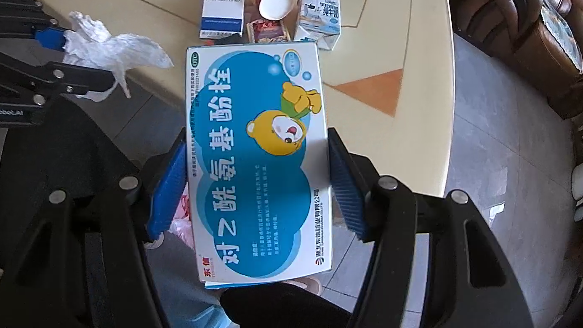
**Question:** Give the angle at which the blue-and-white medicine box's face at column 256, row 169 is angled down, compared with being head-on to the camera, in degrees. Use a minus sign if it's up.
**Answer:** 3

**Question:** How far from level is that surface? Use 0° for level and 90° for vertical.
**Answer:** 17 deg.

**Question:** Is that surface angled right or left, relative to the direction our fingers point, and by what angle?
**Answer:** 2 deg right.

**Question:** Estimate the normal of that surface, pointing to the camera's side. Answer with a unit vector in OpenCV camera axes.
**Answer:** [0.16, 0.04, -0.99]

